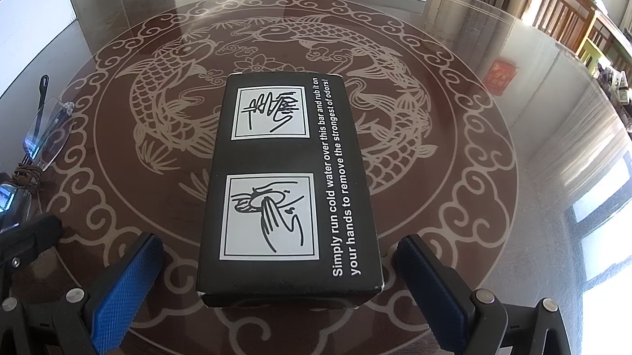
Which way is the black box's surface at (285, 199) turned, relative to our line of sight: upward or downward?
Upward.
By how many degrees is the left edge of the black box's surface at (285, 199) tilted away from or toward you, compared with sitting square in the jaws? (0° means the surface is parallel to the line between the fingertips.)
1 degree away from me.
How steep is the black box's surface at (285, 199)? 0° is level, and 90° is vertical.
1 degree.
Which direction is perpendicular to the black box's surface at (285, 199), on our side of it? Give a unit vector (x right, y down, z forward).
(0.11, -0.51, -0.85)
